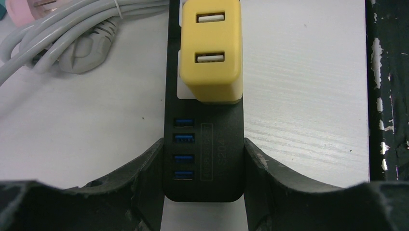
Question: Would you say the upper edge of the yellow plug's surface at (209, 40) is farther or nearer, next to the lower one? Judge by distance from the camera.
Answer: Farther.

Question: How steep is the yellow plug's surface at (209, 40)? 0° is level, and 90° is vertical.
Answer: 10°.

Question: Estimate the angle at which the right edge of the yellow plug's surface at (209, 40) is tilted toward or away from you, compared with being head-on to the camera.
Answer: 6° toward.

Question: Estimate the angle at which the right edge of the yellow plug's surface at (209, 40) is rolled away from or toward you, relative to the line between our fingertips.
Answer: 6° toward.

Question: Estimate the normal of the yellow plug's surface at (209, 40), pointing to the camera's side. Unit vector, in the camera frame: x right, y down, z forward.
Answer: x=-0.12, y=-0.14, z=-0.98

